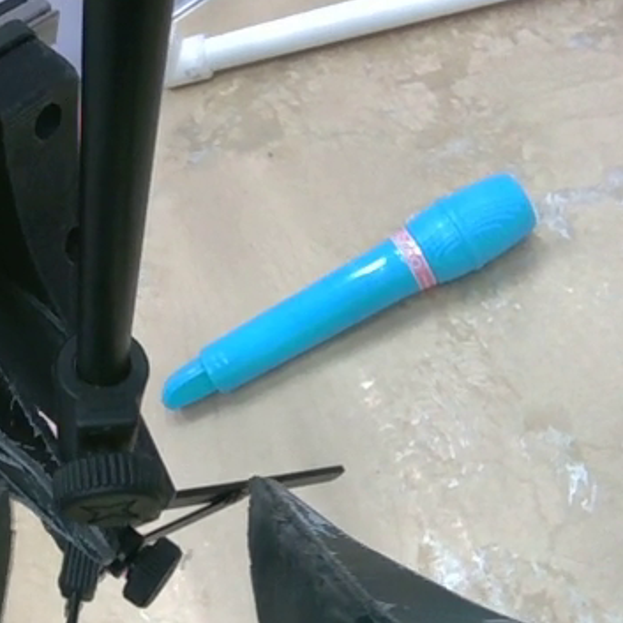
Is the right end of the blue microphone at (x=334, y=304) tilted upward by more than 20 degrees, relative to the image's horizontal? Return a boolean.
true
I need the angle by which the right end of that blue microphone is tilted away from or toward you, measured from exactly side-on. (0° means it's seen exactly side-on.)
2 degrees toward me
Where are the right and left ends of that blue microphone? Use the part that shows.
(x=528, y=197) and (x=162, y=399)
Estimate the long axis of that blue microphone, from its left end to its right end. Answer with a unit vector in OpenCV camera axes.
[0.87, -0.49, -0.07]
